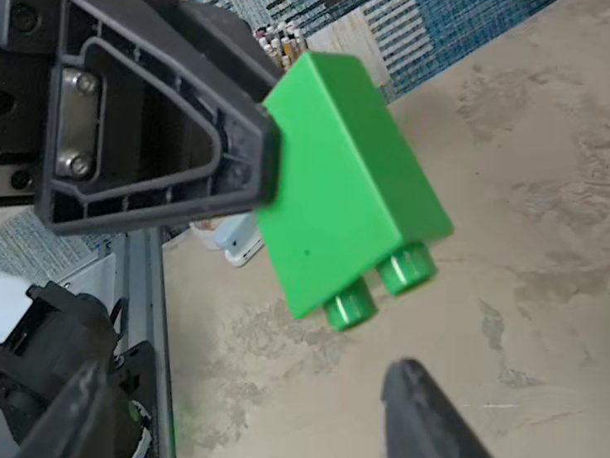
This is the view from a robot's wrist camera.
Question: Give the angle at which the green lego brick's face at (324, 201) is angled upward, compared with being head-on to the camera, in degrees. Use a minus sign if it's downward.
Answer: -12

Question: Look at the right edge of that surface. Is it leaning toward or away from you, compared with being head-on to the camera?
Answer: toward me

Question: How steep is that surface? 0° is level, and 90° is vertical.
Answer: 56°

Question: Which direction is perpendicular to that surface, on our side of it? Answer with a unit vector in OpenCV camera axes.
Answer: (-0.74, 0.17, -0.64)

